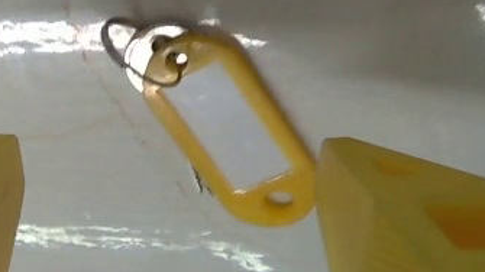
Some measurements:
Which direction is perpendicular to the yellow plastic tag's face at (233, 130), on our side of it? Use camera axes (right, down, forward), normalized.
[-0.08, 0.60, -0.80]
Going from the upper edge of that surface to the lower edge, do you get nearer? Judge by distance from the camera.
No.
